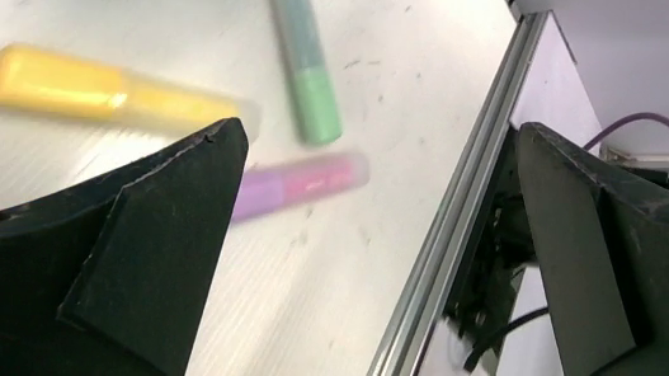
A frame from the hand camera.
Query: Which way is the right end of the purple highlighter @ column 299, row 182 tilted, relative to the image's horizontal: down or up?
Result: up
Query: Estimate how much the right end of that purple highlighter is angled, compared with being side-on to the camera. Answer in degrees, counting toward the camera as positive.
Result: -43
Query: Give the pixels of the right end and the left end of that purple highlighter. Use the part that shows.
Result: column 367, row 164 and column 227, row 202
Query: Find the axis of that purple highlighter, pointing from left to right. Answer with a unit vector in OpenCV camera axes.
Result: [0.67, -0.19, 0.71]
